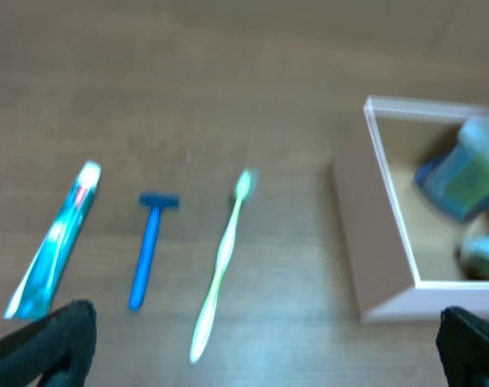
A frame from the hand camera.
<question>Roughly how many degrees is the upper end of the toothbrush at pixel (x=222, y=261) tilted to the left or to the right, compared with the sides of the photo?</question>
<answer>16° to the right.</answer>
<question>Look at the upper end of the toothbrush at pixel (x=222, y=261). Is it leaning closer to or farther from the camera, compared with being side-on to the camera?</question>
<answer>Farther from the camera.</answer>
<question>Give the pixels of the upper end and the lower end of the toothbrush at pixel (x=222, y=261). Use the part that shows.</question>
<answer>(x=248, y=169) and (x=193, y=364)</answer>
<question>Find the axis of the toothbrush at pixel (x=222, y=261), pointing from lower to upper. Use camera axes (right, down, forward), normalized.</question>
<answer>[0.23, -0.85, 0.48]</answer>
